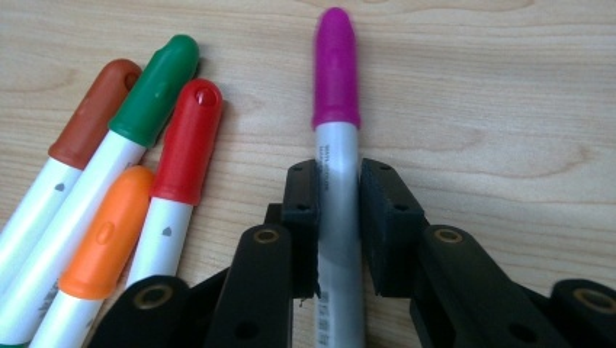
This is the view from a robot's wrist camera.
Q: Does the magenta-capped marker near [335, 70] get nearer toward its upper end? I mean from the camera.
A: no
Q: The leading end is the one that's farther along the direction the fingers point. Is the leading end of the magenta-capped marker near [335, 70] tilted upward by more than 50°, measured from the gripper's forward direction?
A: yes
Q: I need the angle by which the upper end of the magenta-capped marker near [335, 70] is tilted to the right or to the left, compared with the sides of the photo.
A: right by 1°
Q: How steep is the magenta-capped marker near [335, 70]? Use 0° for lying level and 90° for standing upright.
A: 1°
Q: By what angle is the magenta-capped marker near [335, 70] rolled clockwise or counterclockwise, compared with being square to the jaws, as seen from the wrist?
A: CW by 3°
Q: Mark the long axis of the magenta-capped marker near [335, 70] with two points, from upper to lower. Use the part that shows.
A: [337, 7] and [334, 126]
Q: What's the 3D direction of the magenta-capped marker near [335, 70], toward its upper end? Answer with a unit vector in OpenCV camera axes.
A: (0.04, -0.97, 0.24)
